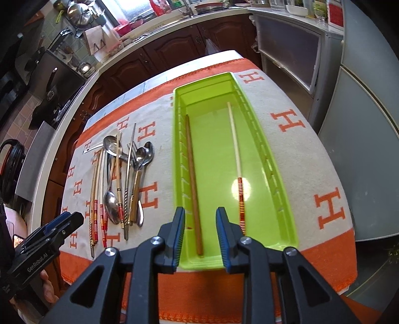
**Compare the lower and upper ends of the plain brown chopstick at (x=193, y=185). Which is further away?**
upper

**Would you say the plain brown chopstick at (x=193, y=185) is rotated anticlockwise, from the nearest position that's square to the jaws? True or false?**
true

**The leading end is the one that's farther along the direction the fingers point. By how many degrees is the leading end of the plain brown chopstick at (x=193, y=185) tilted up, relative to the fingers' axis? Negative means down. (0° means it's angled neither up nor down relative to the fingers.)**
48

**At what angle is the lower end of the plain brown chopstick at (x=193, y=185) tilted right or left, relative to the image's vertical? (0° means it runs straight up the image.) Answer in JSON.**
{"direction": "right", "degrees": 6}

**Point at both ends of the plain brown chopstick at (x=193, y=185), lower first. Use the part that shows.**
(x=201, y=256) and (x=186, y=114)

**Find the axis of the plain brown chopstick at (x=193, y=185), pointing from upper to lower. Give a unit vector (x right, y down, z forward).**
[0.11, 0.86, -0.51]

